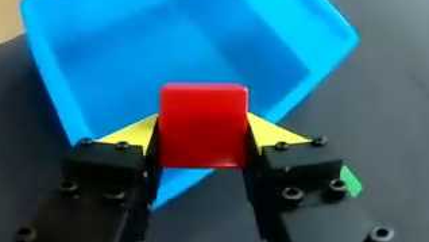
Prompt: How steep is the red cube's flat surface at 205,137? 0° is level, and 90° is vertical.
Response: 32 deg

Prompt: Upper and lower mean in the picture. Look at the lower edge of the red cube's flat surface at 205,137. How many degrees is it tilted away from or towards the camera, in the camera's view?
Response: Away by 16 deg

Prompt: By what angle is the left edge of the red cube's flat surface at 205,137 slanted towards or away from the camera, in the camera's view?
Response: Away by 2 deg

